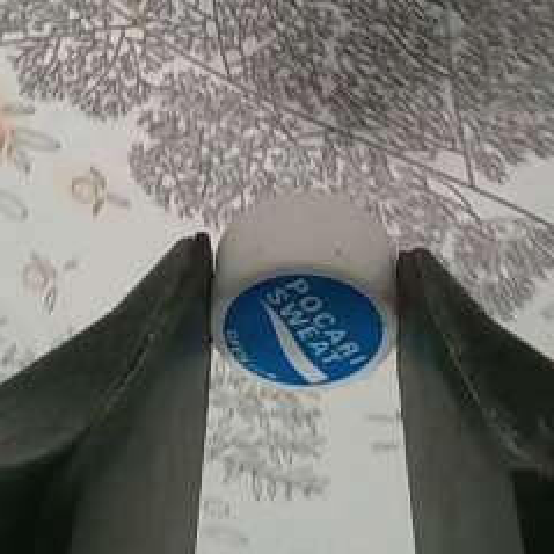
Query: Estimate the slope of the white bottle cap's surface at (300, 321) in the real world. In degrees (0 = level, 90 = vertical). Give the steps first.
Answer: Normal (right, down, forward): [-0.02, 0.65, -0.76]
Up: [-0.15, 0.62, -0.77]
Result: 7°
